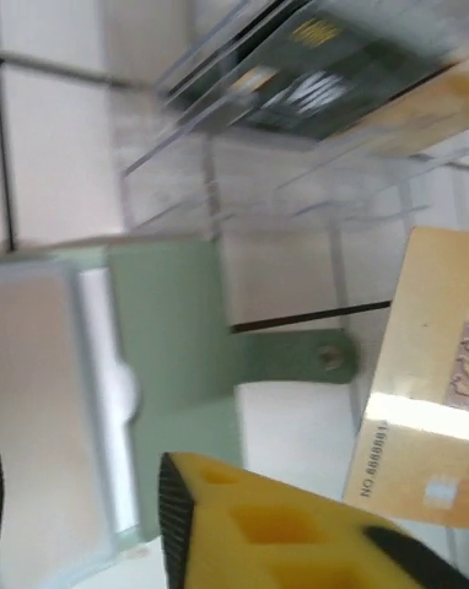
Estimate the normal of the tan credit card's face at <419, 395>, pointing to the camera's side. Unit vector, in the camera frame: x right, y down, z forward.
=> x=0.10, y=0.05, z=-0.99
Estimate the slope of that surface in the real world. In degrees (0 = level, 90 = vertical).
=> 47°
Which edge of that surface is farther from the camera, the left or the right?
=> The right edge
